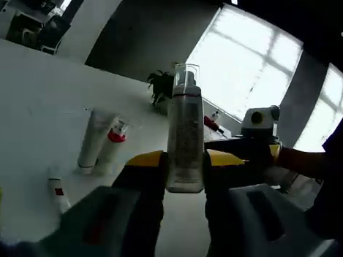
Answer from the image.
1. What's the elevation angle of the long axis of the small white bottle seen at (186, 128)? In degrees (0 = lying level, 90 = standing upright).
43°
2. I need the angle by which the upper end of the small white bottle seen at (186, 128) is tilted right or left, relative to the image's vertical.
0°
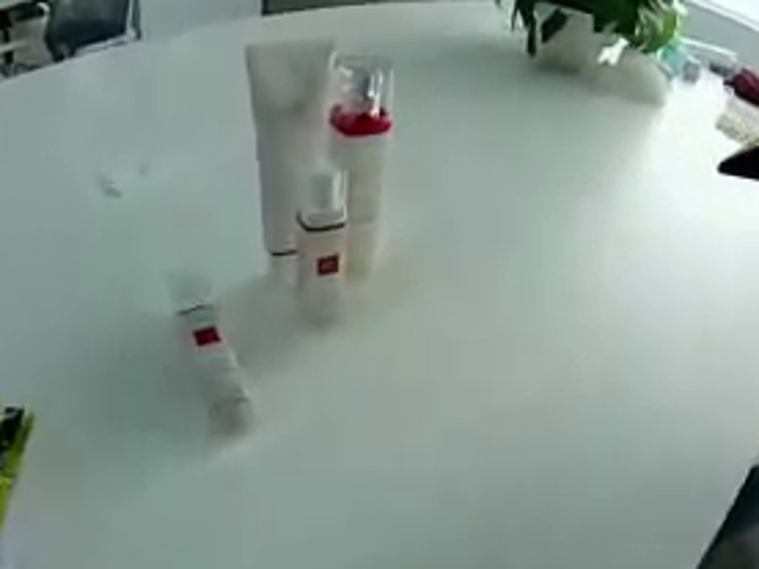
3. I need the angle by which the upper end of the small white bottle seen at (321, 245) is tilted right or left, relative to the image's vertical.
right by 2°
